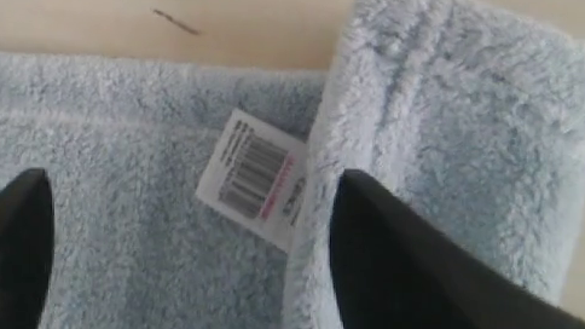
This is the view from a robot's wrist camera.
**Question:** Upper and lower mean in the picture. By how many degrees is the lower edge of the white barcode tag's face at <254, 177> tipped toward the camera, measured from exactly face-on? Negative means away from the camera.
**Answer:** -5

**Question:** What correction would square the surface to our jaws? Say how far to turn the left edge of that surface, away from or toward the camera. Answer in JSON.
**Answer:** {"turn": "toward", "degrees": 14}

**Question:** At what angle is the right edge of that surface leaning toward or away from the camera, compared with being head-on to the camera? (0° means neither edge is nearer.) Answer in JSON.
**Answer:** {"direction": "toward", "degrees": 8}

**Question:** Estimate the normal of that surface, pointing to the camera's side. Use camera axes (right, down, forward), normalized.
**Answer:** x=-0.07, y=0.06, z=-1.00

